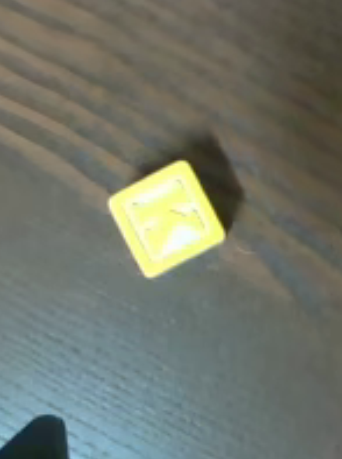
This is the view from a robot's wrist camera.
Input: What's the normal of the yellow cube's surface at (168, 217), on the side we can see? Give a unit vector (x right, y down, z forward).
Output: (-0.05, -0.06, -1.00)
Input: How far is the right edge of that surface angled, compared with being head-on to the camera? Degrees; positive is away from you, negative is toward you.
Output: -3
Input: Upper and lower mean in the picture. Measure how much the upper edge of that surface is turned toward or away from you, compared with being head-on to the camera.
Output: Away by 4 degrees.
